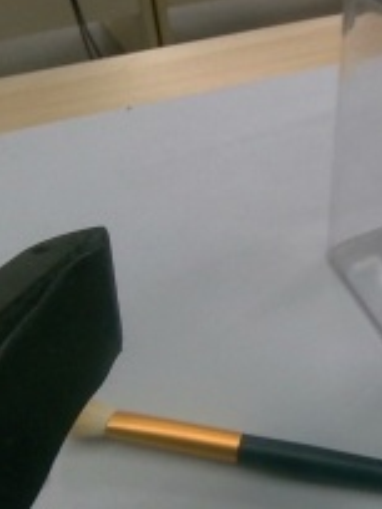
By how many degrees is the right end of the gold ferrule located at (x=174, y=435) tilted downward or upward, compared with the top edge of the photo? 12 deg down
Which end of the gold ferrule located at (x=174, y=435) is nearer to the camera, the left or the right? Right
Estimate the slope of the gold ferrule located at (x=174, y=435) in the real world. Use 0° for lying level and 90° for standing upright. 1 deg
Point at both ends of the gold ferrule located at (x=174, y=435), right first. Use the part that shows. (x=238, y=449) and (x=107, y=422)
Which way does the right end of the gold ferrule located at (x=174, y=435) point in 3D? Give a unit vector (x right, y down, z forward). (0.93, 0.17, -0.32)
